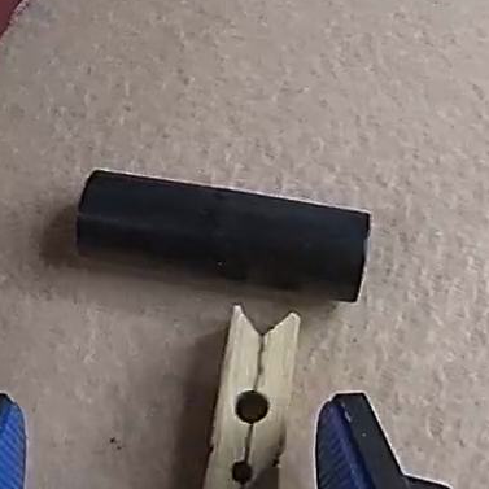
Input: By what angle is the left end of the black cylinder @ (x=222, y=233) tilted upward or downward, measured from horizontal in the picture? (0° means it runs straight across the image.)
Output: 11° up
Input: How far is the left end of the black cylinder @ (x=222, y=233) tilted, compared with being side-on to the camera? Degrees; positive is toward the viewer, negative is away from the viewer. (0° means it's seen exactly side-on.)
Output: -6
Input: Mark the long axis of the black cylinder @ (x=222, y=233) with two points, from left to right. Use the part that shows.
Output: (x=78, y=204) and (x=365, y=262)
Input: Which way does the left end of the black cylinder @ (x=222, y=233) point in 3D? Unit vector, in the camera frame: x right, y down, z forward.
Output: [-0.98, -0.20, 0.07]
